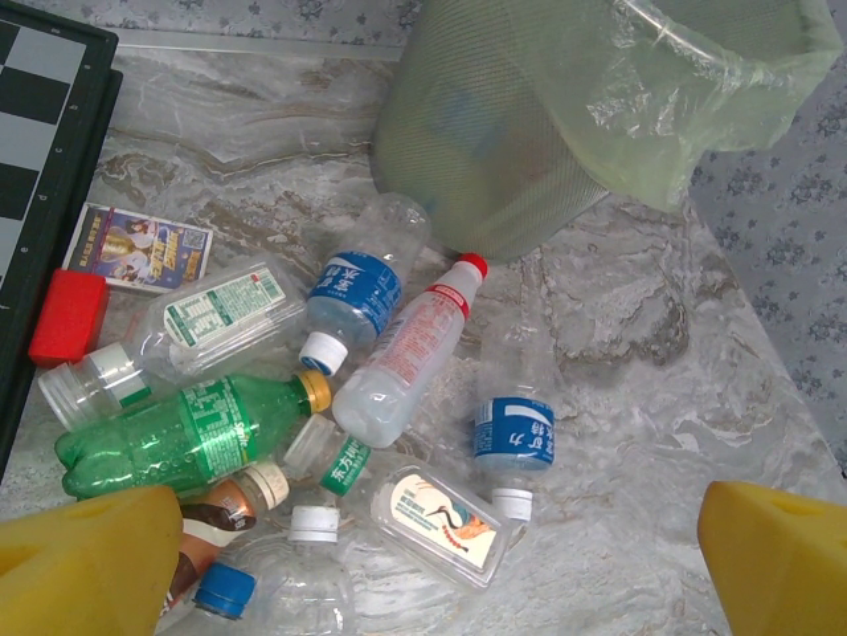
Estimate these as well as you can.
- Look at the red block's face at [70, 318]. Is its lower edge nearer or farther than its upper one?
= Nearer.
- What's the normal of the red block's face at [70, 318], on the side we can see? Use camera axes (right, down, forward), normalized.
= (0.42, -0.37, -0.83)
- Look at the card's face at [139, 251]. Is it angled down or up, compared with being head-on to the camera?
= Up.
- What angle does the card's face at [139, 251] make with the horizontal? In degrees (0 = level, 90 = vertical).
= 1 deg.
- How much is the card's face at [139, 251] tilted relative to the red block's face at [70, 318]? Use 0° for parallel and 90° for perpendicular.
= 0 deg.
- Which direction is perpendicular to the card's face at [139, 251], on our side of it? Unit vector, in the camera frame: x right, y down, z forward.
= (0.41, -0.36, -0.84)
